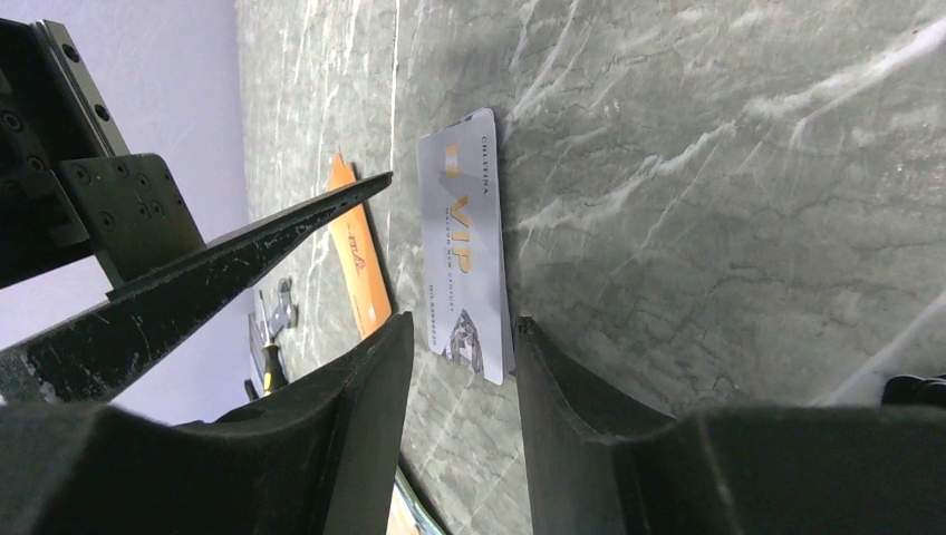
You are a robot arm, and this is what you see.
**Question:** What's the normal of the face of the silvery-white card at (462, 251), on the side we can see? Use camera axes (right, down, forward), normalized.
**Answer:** (-0.85, 0.11, -0.52)

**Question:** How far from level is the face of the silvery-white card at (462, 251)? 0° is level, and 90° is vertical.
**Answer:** 0°

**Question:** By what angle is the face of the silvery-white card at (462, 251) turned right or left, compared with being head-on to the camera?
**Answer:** Left by 59°

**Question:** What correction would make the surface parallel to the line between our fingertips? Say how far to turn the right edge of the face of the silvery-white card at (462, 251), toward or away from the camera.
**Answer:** Turn it away from the camera by 56°

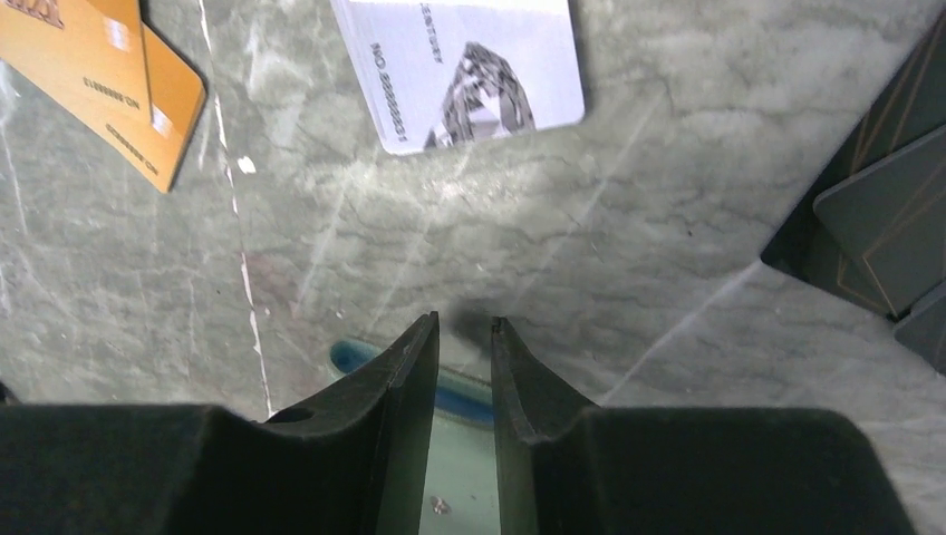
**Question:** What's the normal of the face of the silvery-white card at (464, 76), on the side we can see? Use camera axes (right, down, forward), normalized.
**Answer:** (-0.39, 0.45, -0.80)

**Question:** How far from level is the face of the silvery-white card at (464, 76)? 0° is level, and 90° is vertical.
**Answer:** 0°

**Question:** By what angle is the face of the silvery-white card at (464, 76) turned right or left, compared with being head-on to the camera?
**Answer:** Left by 24°

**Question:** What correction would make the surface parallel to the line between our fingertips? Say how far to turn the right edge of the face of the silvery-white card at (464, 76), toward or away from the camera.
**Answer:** Turn it away from the camera by 21°

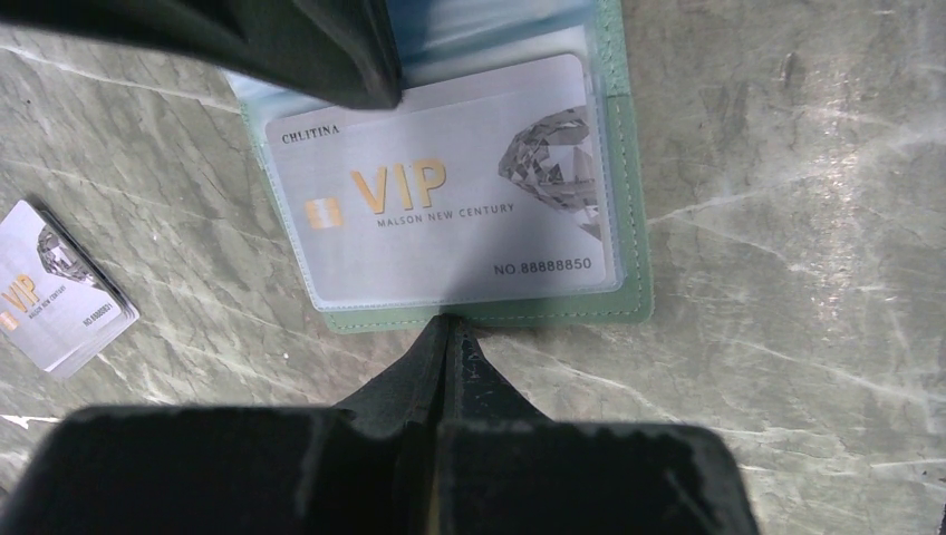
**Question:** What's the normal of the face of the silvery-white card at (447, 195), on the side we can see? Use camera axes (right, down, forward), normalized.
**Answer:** (-0.21, 0.42, -0.88)

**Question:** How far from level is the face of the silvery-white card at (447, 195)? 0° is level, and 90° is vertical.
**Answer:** 5°

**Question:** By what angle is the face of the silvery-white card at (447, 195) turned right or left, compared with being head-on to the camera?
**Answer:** Left by 16°

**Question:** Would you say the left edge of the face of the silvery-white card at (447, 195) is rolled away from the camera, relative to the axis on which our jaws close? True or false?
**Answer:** True

